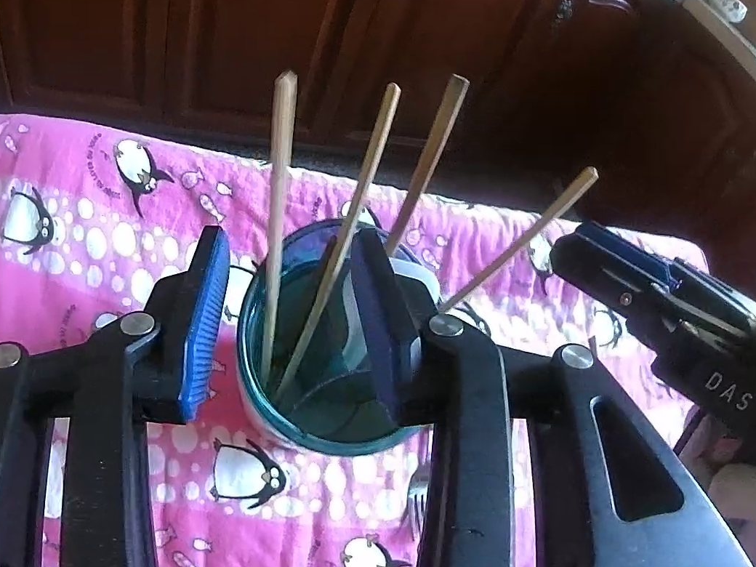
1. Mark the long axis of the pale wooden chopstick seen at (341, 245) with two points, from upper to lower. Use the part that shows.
(396, 84) and (277, 401)
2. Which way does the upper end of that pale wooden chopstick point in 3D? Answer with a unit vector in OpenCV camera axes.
[0.35, -0.86, -0.38]
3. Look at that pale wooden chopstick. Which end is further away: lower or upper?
lower
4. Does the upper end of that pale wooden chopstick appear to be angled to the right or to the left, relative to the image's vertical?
right
